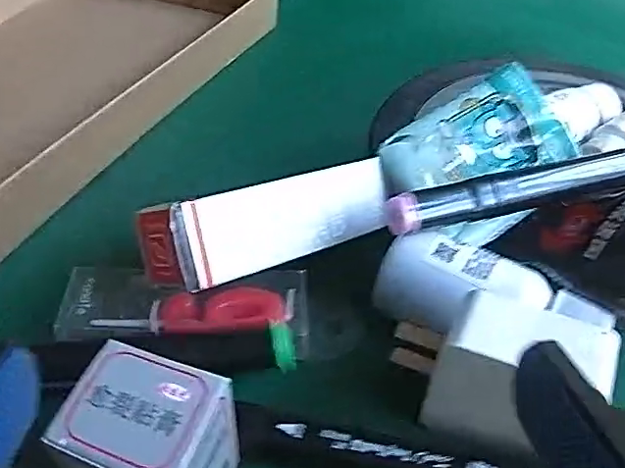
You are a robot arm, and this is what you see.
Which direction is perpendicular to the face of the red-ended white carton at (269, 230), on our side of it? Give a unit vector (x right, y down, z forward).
x=0.66, y=0.01, z=-0.75
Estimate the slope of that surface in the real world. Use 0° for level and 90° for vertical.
59 degrees
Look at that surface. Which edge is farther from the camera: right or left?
Right
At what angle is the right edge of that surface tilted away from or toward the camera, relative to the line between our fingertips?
Away by 38 degrees
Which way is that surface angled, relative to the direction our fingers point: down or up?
Up
